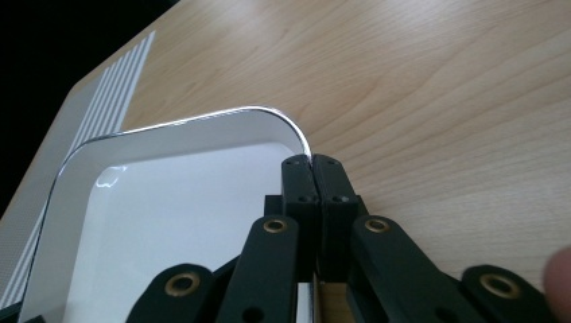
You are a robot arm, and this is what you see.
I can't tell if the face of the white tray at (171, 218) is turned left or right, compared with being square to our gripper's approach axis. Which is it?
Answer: Left
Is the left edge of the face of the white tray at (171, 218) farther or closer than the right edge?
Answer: Farther
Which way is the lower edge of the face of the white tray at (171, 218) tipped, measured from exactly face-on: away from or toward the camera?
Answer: Toward the camera
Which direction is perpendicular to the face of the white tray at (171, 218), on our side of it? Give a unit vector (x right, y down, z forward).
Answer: x=-0.28, y=-0.38, z=-0.88
